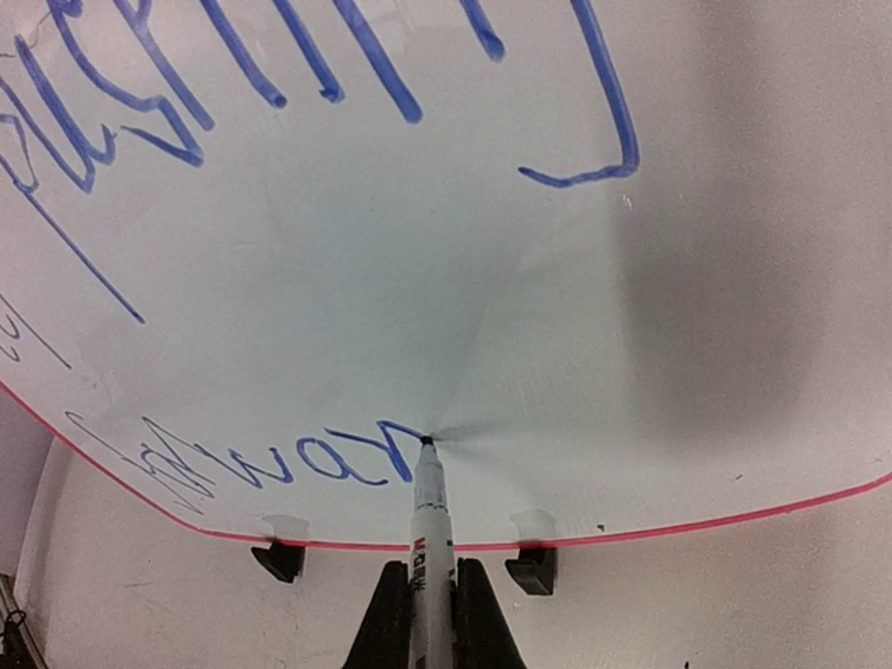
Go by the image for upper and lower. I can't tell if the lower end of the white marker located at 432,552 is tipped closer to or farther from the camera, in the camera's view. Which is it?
Closer.
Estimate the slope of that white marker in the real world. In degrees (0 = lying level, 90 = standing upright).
40 degrees.
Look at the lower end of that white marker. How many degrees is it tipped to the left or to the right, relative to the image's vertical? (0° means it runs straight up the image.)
2 degrees right.
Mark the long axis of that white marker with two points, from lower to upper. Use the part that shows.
436,668 and 428,436
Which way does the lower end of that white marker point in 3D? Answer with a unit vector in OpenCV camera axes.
(0.05, 0.25, -0.97)
